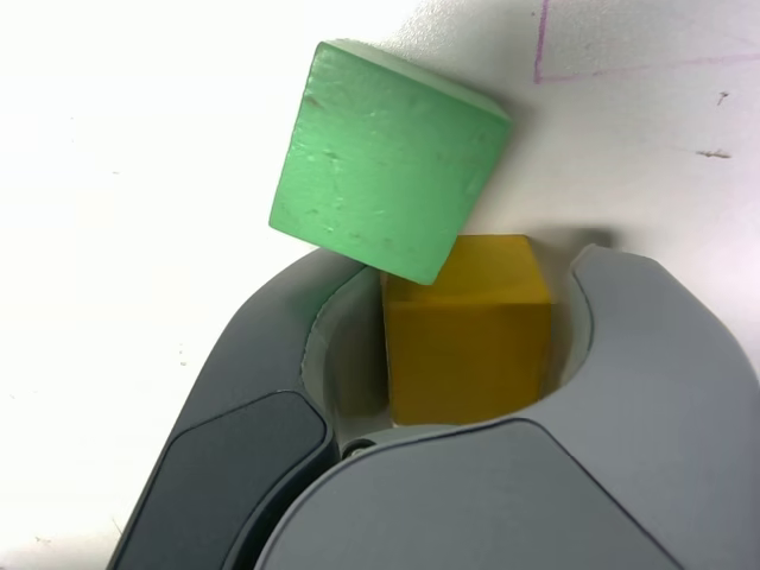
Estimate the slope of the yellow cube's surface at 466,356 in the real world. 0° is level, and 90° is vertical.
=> 5 deg
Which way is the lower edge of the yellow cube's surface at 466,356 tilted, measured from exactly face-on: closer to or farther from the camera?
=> Farther
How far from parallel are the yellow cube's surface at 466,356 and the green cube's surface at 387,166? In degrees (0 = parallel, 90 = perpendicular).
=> 4 deg
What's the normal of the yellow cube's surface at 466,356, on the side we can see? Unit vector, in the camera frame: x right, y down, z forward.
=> [-0.06, 0.40, -0.91]
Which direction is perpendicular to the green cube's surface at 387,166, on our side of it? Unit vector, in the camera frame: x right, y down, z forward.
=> [-0.05, 0.47, -0.88]
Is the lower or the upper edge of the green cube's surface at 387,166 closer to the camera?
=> Upper
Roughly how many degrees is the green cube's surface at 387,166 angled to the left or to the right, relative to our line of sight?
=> 2 deg left
